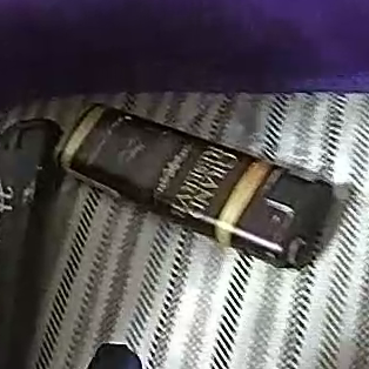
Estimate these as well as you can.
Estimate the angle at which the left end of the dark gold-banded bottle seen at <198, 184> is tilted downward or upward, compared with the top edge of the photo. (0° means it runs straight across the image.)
upward by 22°
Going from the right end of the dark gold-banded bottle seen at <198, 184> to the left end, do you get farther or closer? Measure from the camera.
farther
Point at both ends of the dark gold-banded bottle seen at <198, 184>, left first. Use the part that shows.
<66, 130> and <331, 237>
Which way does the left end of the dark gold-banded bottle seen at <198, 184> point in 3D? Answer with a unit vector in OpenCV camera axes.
x=-0.76, y=-0.31, z=0.57
